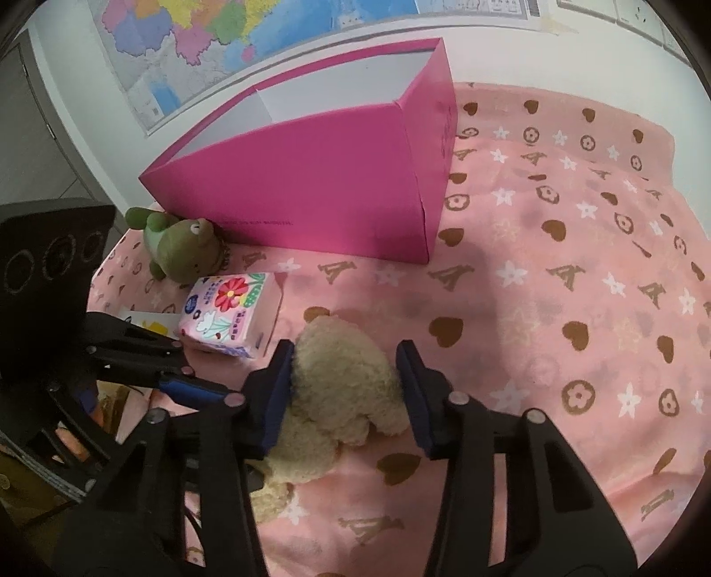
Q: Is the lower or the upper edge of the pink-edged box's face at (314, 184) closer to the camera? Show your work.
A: Normal (right, down, forward): x=-0.35, y=0.83, z=-0.44
Result: upper
